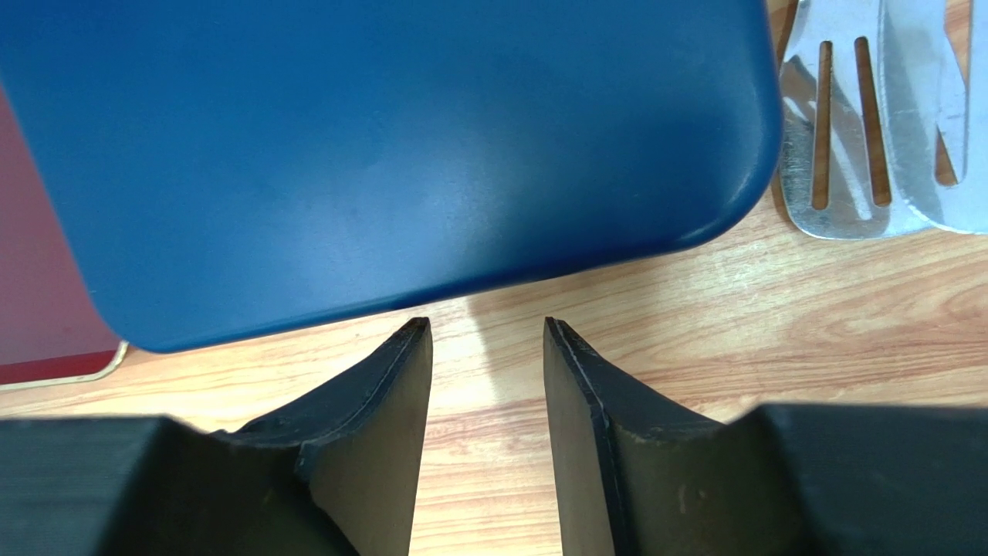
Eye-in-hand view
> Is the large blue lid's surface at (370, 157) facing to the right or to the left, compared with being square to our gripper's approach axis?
Left
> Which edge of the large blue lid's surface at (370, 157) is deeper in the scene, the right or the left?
Left
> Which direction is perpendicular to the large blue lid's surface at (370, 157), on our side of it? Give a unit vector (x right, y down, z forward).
[-0.24, 0.16, -0.96]
